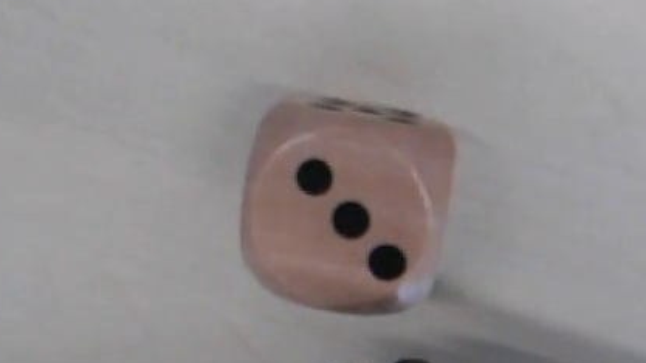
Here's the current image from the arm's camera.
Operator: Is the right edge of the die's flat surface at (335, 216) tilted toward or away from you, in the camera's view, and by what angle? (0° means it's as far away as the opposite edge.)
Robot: 6° toward me
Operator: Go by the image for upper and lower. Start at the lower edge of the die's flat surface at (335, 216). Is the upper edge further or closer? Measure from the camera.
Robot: Closer
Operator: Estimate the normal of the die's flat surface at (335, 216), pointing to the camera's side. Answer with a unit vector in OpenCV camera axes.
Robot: (-0.11, 0.18, -0.98)
